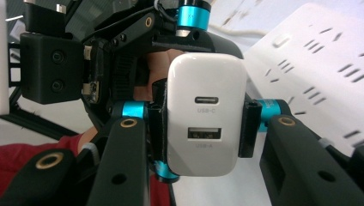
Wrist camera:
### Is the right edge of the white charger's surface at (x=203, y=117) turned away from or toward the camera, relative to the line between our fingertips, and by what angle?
0°

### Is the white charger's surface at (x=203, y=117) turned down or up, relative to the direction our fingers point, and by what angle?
7° up

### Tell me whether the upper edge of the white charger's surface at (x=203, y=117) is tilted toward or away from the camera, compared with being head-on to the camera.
toward

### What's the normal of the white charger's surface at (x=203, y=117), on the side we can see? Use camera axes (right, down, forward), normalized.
(0.01, 0.20, -0.98)

